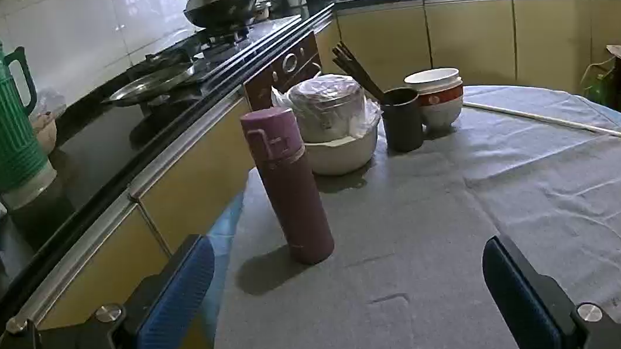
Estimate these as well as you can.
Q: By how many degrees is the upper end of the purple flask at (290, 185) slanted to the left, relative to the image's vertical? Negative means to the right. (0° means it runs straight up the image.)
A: 18
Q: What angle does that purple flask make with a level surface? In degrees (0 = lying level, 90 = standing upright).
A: 89 degrees.
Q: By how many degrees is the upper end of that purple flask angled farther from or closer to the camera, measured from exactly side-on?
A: 35 degrees closer to the camera.
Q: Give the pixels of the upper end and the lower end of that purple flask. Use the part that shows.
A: (266, 107) and (317, 262)
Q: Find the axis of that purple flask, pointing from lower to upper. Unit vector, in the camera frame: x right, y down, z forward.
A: (-0.22, -0.81, -0.54)
